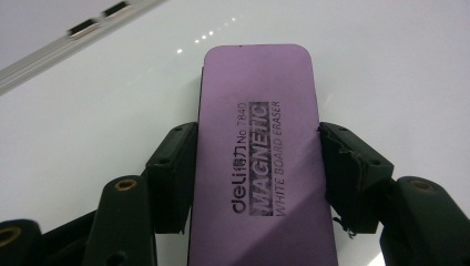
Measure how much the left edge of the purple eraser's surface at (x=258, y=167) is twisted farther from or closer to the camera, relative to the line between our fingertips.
Farther by 2°
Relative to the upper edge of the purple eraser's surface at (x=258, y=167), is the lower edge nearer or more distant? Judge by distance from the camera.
Nearer
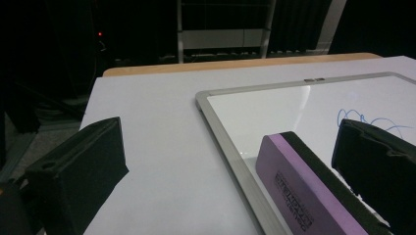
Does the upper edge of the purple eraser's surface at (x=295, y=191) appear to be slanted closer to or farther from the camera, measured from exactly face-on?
Closer
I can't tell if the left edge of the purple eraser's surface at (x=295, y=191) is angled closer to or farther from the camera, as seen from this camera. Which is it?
Farther
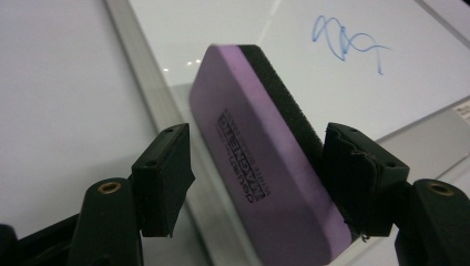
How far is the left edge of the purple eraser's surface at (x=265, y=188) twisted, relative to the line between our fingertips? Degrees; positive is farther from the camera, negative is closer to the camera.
51
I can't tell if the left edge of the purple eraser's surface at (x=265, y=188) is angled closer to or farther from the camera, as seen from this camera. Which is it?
Farther
